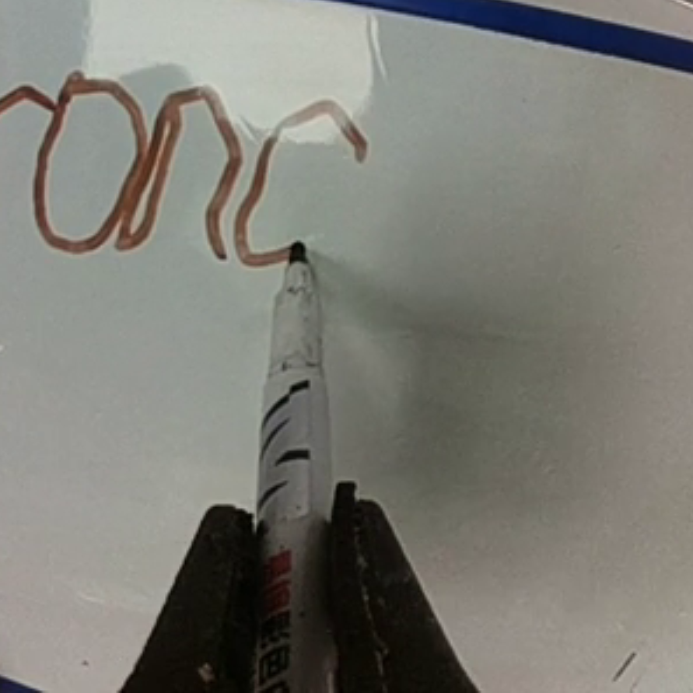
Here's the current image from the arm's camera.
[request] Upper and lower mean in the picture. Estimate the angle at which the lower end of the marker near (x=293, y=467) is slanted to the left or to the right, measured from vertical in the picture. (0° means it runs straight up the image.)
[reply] 0 deg
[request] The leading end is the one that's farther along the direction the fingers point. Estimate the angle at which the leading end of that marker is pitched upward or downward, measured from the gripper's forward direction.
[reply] 5 deg down
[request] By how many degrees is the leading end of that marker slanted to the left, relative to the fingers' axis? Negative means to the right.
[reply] -1
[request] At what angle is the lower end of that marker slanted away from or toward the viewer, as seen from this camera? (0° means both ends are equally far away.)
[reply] 50 deg toward
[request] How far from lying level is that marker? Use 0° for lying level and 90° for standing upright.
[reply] 24 deg
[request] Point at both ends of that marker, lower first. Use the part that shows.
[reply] (x=292, y=692) and (x=293, y=243)
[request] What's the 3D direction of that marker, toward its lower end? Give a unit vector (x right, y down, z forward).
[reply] (0.06, 0.59, -0.80)
